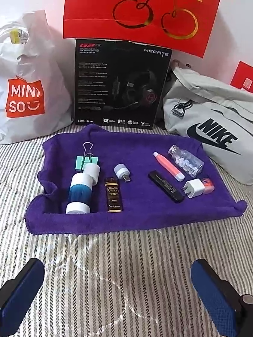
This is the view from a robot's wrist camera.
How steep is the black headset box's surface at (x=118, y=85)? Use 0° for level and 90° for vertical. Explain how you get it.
Normal (right, down, forward): x=0.09, y=0.70, z=-0.71
Up: x=0.13, y=-0.73, z=-0.67
Result: 89 degrees
